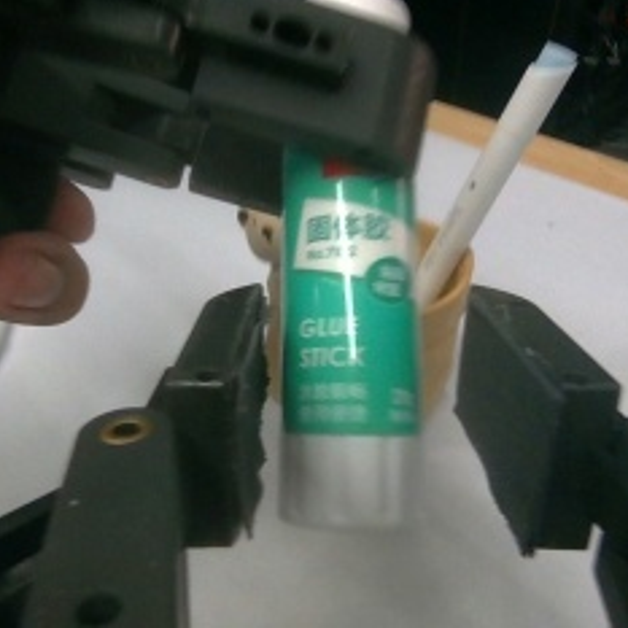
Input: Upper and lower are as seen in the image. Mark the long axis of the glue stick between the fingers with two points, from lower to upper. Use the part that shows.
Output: 343,527 and 349,151
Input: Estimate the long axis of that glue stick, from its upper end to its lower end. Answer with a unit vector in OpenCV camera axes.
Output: x=-0.02, y=0.99, z=-0.13
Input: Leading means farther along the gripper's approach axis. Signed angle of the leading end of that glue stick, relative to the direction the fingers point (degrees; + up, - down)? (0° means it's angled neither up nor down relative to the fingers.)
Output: 63
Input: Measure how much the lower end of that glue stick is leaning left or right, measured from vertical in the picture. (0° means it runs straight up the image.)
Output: Left by 1 degree
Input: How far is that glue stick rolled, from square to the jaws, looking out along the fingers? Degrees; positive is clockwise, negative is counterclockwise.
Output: 1
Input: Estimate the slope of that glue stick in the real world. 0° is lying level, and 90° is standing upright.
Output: 41 degrees
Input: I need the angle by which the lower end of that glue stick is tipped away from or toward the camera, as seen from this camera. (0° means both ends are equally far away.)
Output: Toward by 6 degrees
